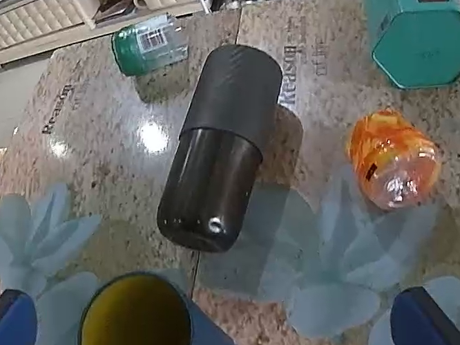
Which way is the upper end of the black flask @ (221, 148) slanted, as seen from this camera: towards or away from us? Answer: Away.
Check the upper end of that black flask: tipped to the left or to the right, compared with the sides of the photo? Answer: Right.
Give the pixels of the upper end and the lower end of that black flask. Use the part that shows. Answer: (253, 47) and (188, 249)
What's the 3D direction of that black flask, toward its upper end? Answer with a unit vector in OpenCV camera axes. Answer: [0.27, -0.90, 0.35]
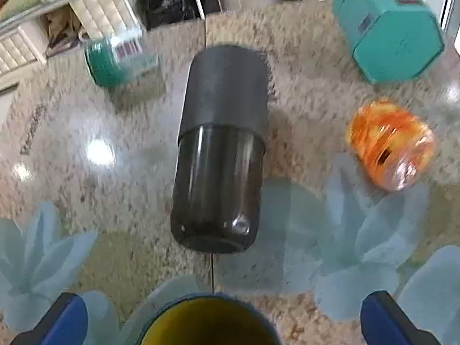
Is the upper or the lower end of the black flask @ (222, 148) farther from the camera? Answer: Upper.
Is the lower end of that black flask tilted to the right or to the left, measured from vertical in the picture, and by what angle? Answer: Left by 6 deg.
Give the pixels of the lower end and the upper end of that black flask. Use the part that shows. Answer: (211, 253) and (234, 45)
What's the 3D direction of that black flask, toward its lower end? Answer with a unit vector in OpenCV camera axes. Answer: [-0.09, 0.92, -0.38]
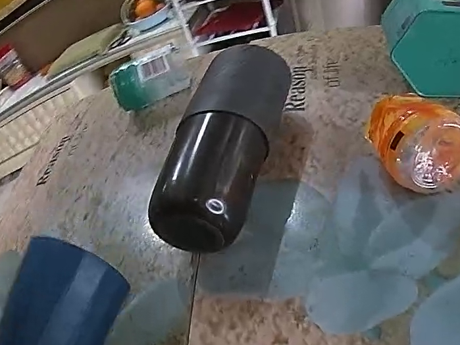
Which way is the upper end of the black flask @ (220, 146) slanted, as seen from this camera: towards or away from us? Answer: Away.
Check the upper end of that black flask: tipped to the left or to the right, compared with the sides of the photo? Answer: Right.
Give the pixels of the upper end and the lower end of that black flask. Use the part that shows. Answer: (262, 46) and (186, 251)
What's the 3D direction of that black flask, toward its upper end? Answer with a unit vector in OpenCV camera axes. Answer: [0.24, -0.81, 0.53]
